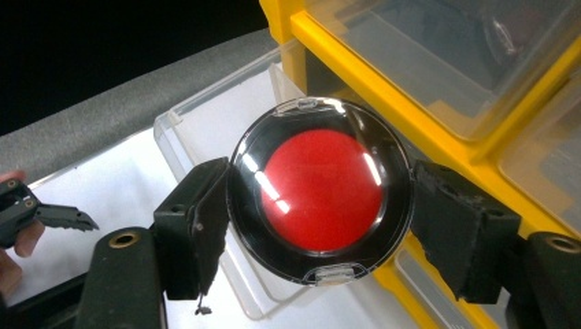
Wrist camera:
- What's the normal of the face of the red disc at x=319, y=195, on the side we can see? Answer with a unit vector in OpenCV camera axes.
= x=-0.01, y=-0.06, z=-1.00
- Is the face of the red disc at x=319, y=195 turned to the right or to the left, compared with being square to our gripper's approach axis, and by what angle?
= 1 deg left.
